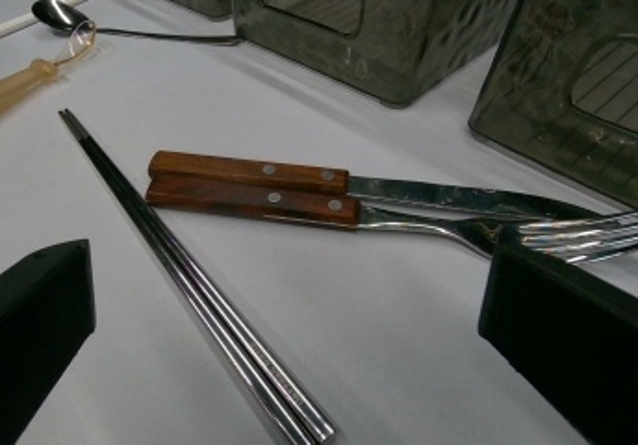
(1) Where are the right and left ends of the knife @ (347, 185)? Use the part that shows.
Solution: (597, 216) and (149, 160)
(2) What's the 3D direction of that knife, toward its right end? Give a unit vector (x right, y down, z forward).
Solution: [0.99, 0.14, 0.02]
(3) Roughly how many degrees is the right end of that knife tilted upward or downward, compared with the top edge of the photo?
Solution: 7° down
